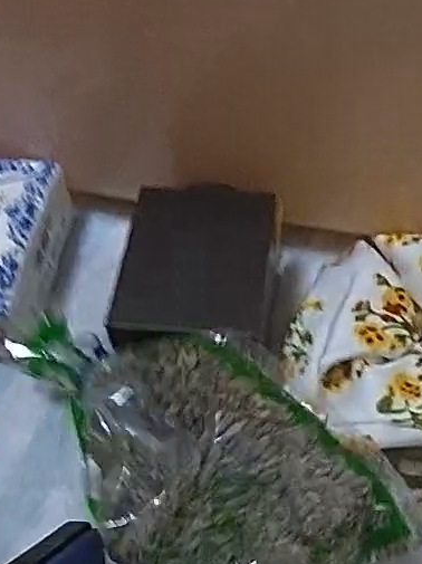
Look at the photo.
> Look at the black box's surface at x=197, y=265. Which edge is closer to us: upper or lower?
Lower
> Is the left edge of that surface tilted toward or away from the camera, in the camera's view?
Away
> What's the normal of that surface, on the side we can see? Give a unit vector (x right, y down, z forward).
[-0.11, -0.59, -0.80]
